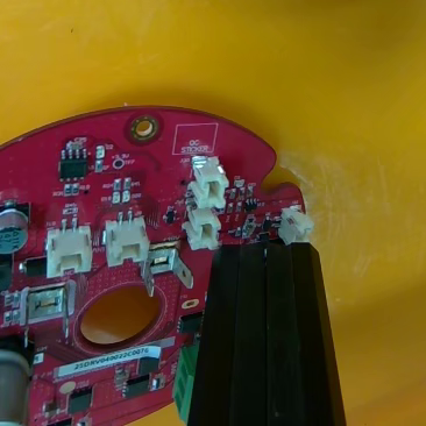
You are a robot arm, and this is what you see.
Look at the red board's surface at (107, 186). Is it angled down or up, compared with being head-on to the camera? Down.
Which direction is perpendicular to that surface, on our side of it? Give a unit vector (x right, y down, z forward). x=0.22, y=0.58, z=-0.78
